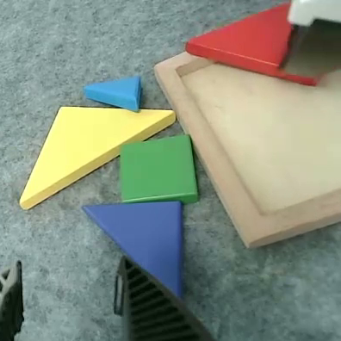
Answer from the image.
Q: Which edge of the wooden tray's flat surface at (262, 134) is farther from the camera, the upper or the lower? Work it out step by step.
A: Normal (right, down, forward): x=-0.08, y=-0.51, z=-0.85
Result: Upper.
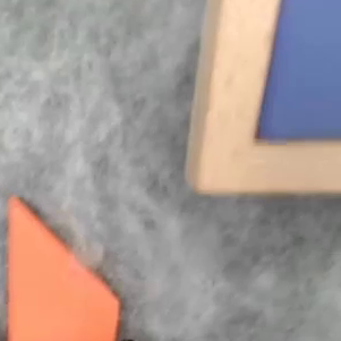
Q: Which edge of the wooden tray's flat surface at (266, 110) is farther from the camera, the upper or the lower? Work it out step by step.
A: Normal (right, down, forward): x=0.27, y=0.24, z=-0.93
Result: Lower.
